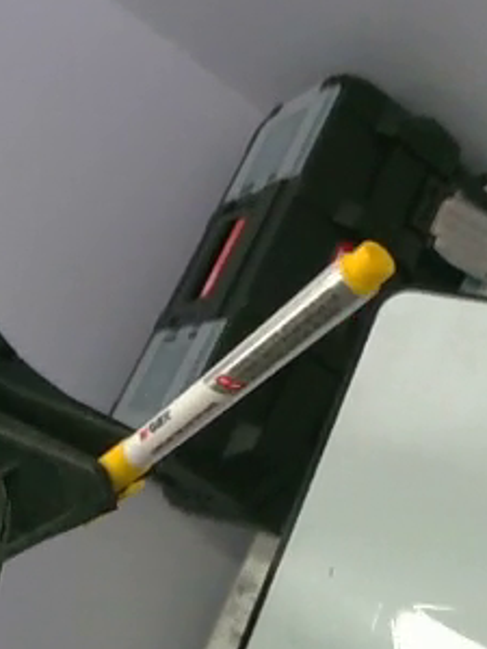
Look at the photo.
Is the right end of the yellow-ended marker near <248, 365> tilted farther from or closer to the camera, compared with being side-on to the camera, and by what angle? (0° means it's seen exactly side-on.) 41 deg closer to the camera
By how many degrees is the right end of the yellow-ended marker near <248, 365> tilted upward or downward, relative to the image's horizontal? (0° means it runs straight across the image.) 39 deg upward
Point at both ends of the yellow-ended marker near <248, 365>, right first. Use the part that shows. <387, 252> and <106, 479>
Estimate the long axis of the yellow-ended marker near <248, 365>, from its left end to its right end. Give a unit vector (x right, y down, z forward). [0.60, -0.52, -0.61]
